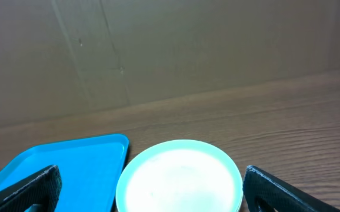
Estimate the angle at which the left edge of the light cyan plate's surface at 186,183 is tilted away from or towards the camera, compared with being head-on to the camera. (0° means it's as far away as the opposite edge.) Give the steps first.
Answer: Normal (right, down, forward): x=-0.16, y=-0.87, z=-0.46
Result: Away by 7°
